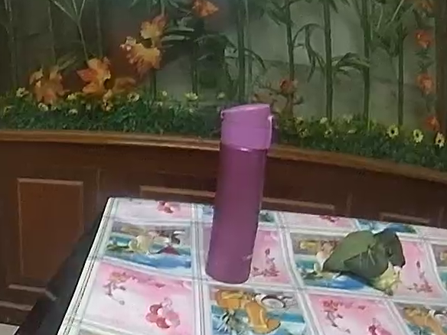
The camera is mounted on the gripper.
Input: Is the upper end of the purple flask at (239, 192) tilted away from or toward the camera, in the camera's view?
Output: toward
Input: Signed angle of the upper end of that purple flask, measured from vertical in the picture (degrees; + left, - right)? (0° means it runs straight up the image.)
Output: -7
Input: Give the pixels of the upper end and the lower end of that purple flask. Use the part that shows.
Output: (246, 101) and (225, 282)
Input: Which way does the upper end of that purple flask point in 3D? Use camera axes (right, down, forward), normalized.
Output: x=0.11, y=-0.96, z=-0.25
